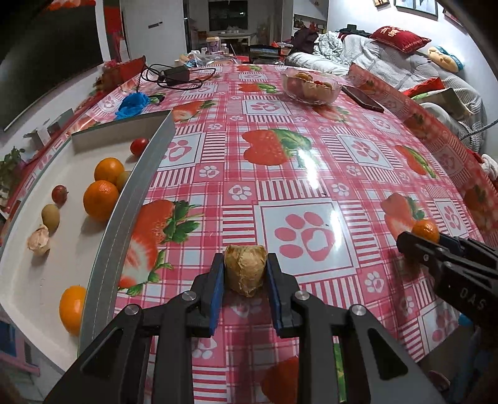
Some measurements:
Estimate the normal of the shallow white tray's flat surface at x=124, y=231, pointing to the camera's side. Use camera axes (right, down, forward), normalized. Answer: x=0.99, y=0.05, z=0.10
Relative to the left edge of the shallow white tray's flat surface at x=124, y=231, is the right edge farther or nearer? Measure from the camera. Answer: farther
